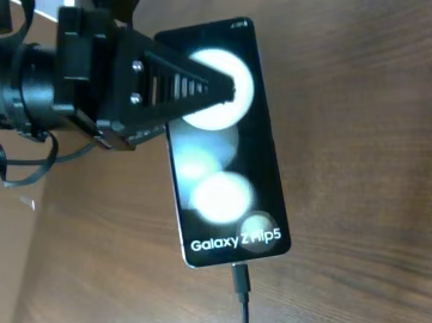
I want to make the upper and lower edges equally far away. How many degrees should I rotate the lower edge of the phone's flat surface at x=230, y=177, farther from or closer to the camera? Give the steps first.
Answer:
Normal (right, down, forward): [0.05, -0.18, -0.98]
Result: turn it farther from the camera by 8 degrees
